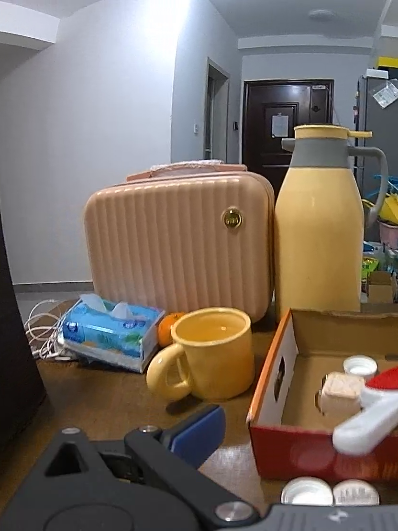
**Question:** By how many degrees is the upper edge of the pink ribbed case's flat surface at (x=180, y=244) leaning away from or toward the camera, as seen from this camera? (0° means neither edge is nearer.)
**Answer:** 13 degrees toward

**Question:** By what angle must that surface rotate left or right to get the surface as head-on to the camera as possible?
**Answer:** Turn it 20 degrees right

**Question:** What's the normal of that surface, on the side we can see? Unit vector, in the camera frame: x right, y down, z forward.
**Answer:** x=-0.28, y=0.28, z=-0.92

